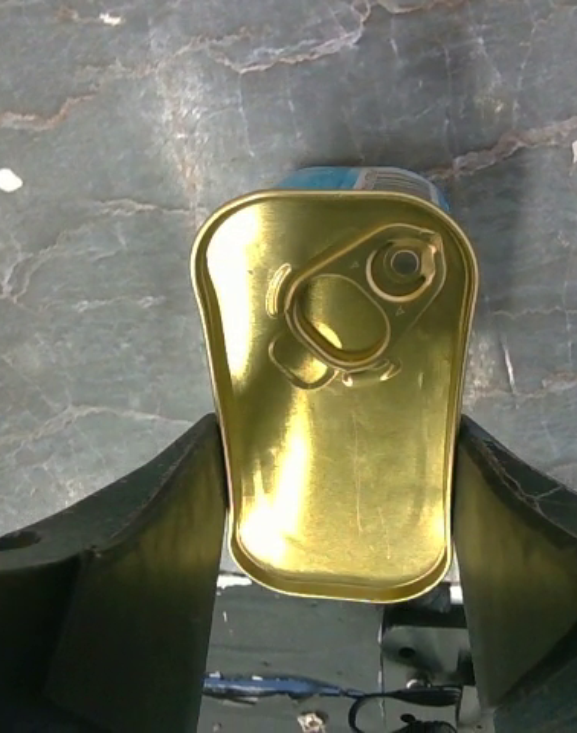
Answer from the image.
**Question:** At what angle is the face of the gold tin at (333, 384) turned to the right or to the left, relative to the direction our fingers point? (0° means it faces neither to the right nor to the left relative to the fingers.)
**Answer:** Left by 5 degrees

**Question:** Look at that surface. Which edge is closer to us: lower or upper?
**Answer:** Upper

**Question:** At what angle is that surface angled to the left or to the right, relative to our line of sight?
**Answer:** Left by 6 degrees

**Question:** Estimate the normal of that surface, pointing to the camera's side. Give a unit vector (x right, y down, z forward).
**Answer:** x=-0.16, y=0.39, z=-0.91

